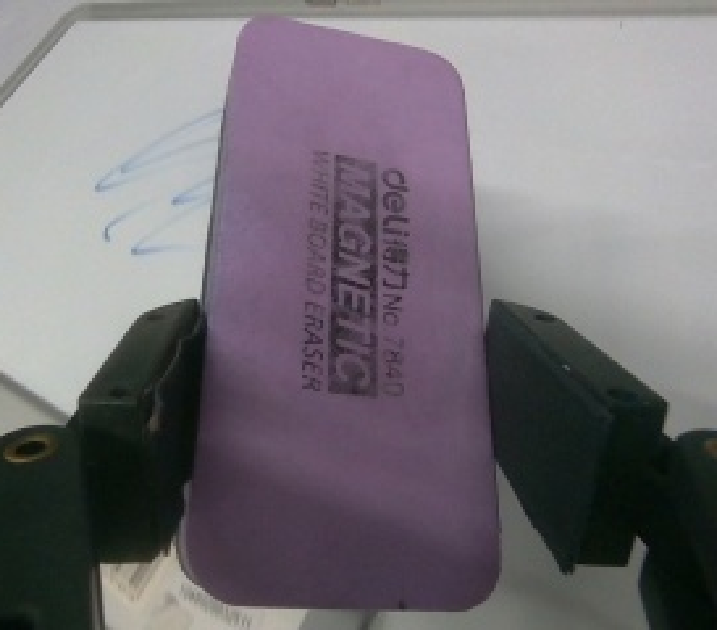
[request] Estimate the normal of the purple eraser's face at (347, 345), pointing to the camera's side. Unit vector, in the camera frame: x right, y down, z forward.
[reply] [0.25, -0.33, -0.91]
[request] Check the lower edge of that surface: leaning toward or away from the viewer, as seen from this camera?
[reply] toward
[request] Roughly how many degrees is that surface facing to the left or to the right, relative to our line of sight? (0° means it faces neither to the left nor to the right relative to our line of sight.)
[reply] right by 14°
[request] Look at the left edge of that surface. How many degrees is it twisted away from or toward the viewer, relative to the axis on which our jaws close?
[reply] toward by 7°
